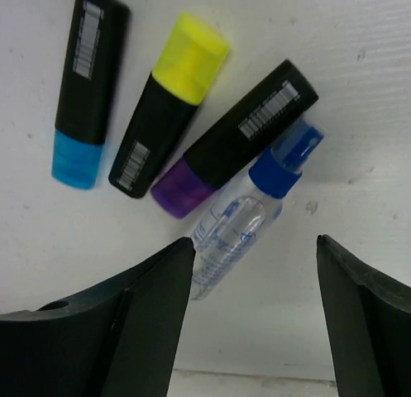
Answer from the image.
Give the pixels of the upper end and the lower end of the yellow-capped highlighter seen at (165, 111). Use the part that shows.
(211, 28) and (121, 192)
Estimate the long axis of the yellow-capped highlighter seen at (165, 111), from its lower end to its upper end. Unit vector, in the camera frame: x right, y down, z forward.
(0.48, -0.65, -0.59)
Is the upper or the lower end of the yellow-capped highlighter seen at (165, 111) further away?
Lower.
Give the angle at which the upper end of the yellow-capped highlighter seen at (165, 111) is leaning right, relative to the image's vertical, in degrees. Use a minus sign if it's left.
29
